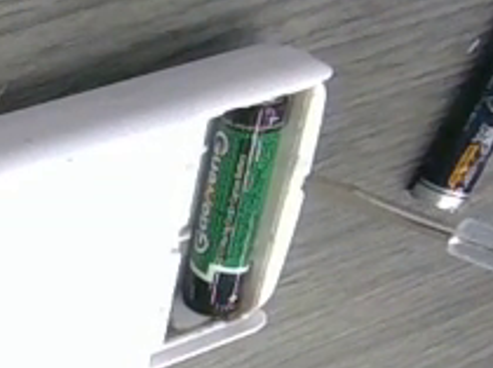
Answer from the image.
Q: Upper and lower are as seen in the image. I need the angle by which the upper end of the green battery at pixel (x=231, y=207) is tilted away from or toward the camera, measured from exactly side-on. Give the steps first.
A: Ends: upper (x=254, y=96); lower (x=208, y=314)
Axis, lower to upper (right, down, forward): (0.15, -0.86, -0.48)
Result: 30° toward.
